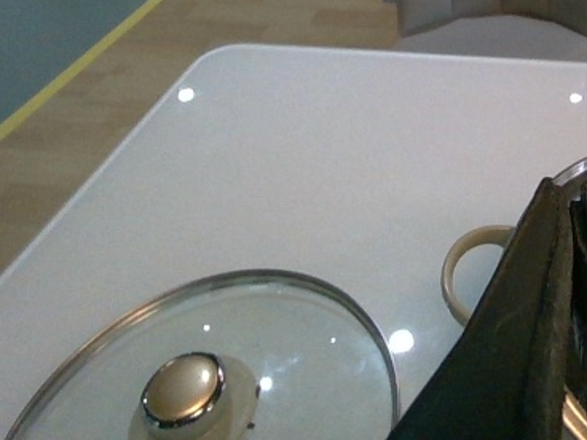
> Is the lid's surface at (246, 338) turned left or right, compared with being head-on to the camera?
left
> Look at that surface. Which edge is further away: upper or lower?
upper
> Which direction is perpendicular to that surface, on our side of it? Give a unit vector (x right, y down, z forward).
x=-0.21, y=-0.70, z=-0.68
